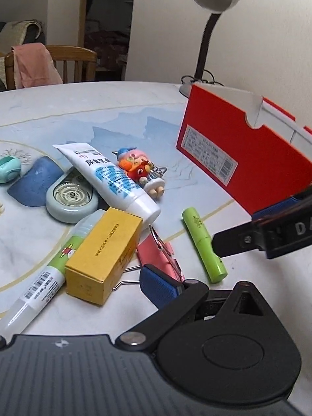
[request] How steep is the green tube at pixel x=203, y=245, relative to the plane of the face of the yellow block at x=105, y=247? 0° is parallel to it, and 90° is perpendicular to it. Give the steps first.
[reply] Ends: lower x=219, y=281; upper x=186, y=209
Axis, upper to lower (right, down, forward): (0.32, 0.71, -0.62)
Other normal: (0.19, -0.75, -0.63)
Result: 5 degrees.
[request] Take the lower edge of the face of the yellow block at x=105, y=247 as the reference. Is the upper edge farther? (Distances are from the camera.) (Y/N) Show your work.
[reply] Normal (right, down, forward): (0.19, -0.75, -0.63)
Result: Y
